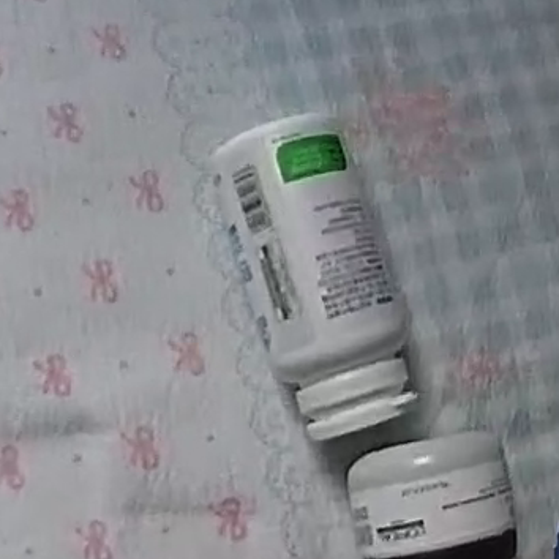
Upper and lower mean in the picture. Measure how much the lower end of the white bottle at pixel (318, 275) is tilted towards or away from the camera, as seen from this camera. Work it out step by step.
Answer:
Ends: lower (360, 431); upper (273, 120)
Axis, upper to lower (right, down, forward): x=0.27, y=0.96, z=-0.07
Result: 4 degrees towards the camera
